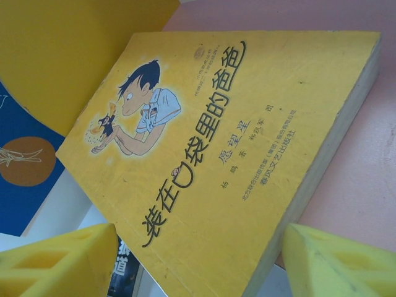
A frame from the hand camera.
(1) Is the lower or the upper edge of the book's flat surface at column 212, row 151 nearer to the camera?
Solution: lower
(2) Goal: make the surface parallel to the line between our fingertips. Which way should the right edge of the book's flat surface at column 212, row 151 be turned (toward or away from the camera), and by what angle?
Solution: turn it 34° away from the camera
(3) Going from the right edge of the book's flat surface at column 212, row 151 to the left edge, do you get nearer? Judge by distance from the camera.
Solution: no
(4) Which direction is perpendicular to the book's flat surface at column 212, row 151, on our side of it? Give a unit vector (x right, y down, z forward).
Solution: (-0.56, -0.37, -0.74)
